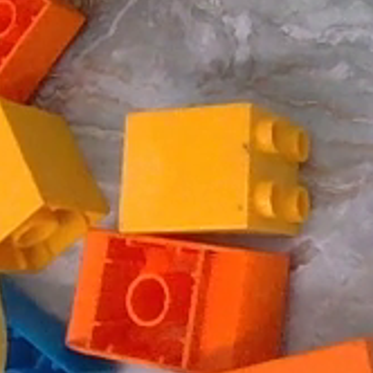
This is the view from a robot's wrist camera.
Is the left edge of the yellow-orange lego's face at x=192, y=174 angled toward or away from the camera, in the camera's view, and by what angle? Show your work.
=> Normal (right, down, forward): (-0.51, -0.10, -0.85)
Result: 31 degrees away from the camera
